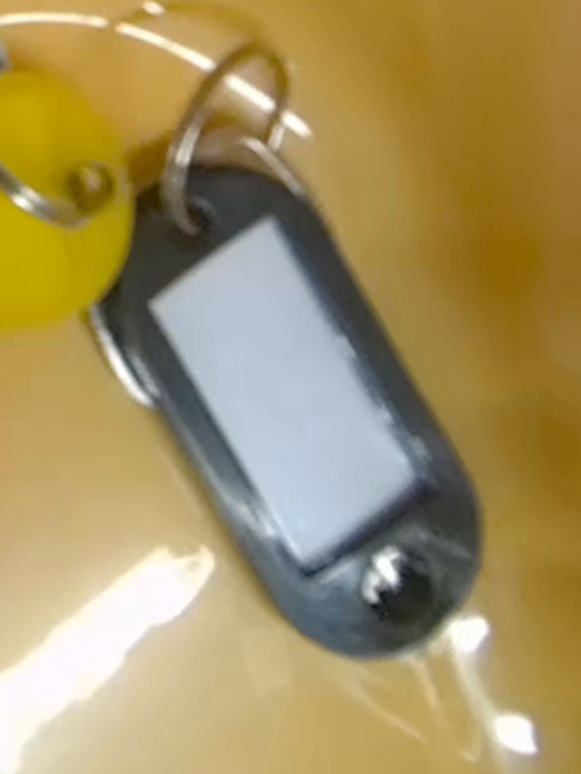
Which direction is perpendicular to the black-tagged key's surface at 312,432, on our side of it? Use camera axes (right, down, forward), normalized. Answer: x=0.47, y=0.27, z=-0.84
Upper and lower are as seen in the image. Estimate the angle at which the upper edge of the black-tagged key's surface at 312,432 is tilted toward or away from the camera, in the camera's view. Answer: toward the camera by 20 deg
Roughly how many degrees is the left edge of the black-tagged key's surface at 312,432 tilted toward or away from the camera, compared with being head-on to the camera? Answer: toward the camera by 30 deg
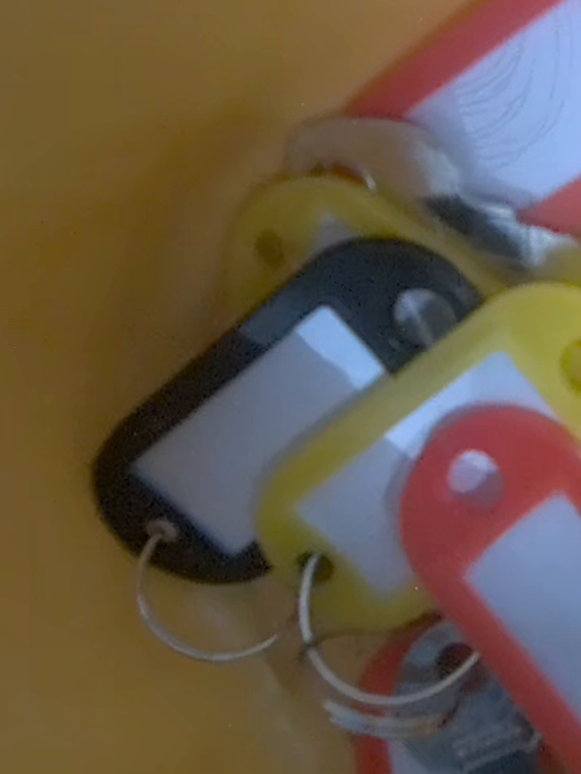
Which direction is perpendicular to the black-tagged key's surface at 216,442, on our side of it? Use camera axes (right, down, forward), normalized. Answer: x=-0.41, y=0.26, z=-0.87
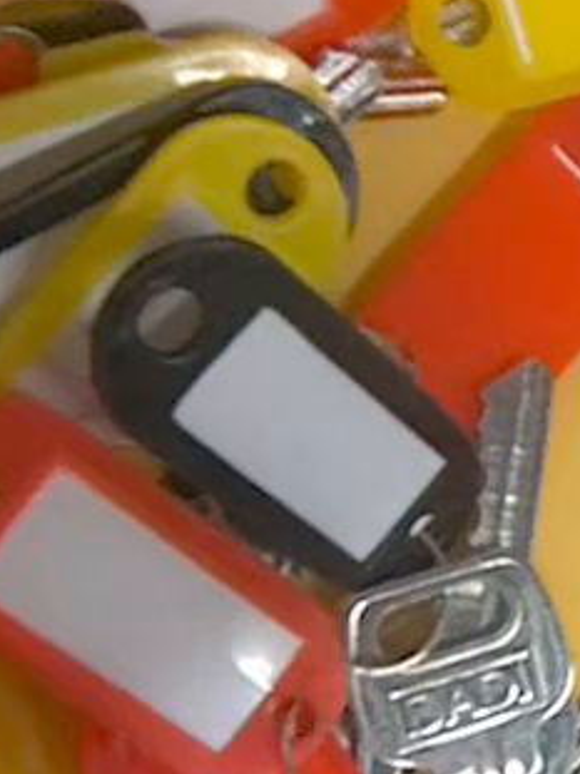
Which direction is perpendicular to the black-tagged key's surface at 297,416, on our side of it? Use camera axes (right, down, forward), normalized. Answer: x=0.36, y=0.33, z=-0.88
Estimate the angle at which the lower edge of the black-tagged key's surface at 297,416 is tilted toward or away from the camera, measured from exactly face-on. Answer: away from the camera by 21 deg
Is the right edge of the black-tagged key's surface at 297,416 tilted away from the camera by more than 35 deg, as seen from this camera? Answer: no
